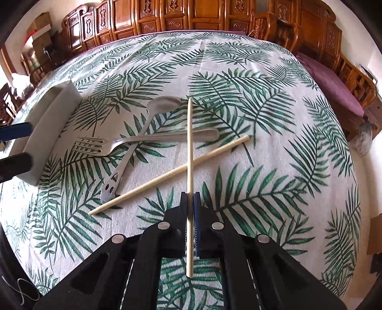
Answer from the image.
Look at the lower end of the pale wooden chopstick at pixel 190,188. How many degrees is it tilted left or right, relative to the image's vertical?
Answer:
0 degrees.
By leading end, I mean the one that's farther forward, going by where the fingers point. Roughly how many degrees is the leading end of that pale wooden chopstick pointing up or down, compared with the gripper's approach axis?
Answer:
45 degrees up.
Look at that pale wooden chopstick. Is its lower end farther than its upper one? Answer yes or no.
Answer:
No.
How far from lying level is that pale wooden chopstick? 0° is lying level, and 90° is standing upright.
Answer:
4 degrees.
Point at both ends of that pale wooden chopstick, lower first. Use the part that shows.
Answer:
190,277 and 189,97
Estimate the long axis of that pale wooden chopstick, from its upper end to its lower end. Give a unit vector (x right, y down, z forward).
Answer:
(0.01, 0.84, -0.54)
